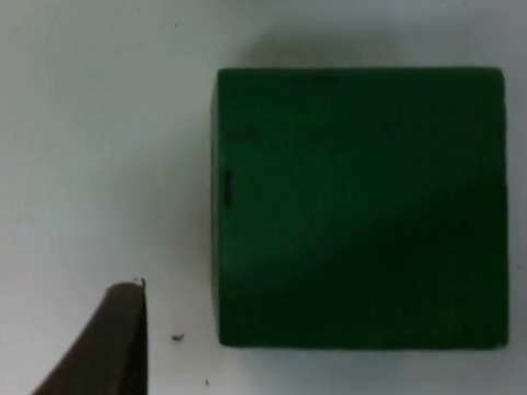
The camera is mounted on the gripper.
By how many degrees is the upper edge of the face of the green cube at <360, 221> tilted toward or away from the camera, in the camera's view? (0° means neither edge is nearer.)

Toward the camera by 3°.

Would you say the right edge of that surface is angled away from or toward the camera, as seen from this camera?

Away from the camera.

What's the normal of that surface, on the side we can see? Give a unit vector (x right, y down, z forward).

[0.08, 0.03, -1.00]

